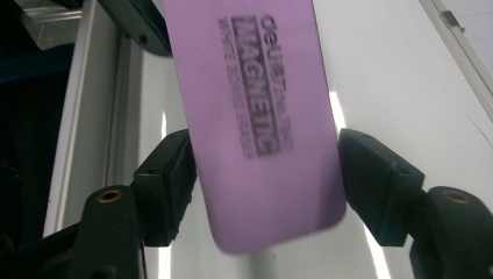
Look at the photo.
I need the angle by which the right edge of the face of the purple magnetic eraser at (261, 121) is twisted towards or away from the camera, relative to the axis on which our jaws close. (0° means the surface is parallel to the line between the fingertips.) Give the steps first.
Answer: Normal (right, down, forward): [0.12, 0.04, -0.99]
Line between the fingertips: [1.00, 0.01, 0.01]
Result: 7 deg away
